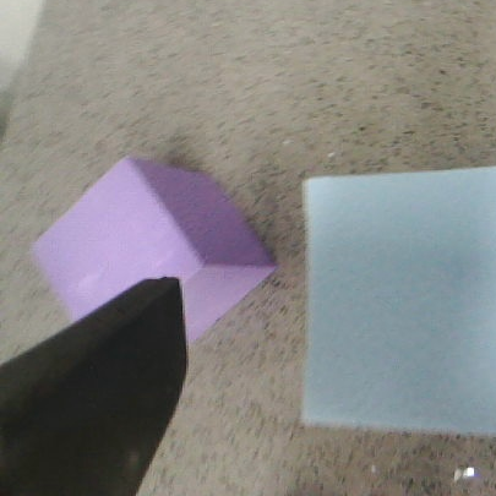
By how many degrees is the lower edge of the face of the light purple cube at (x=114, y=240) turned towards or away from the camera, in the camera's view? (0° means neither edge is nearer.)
4° towards

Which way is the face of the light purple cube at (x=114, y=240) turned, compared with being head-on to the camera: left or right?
left

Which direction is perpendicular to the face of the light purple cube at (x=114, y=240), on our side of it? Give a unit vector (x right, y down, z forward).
x=-0.50, y=-0.03, z=-0.86

